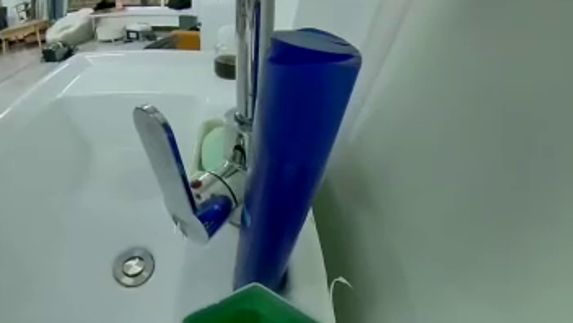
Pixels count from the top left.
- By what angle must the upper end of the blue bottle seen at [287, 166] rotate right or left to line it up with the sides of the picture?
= Turn it 14 degrees left.
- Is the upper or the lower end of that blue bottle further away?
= Lower.
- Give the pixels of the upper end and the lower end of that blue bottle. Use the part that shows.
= [319, 30] and [252, 292]
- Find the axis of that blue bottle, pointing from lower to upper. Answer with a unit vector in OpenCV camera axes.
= (0.20, -0.81, -0.55)
